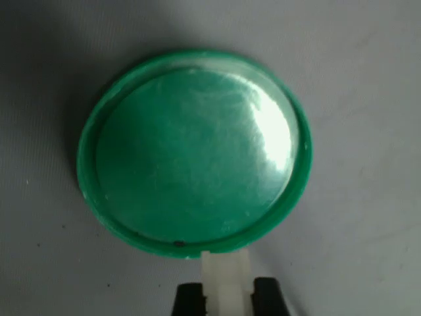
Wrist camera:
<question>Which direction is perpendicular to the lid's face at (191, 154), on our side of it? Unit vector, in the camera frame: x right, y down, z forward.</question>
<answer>x=0.13, y=0.48, z=-0.87</answer>
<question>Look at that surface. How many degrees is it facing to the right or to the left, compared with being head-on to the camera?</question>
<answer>Right by 6°.</answer>
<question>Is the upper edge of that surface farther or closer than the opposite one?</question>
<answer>Closer.</answer>
